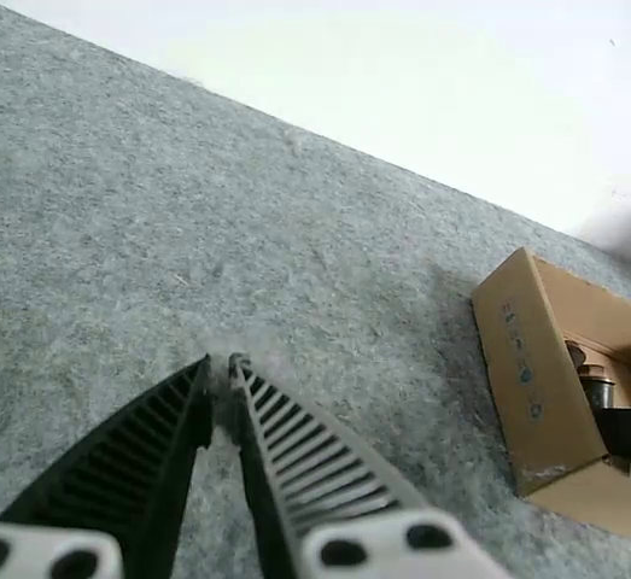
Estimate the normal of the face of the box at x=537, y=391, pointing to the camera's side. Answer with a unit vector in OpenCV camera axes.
(-0.87, -0.38, -0.30)
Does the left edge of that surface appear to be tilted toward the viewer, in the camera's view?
no
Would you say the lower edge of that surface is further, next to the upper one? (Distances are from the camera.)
no
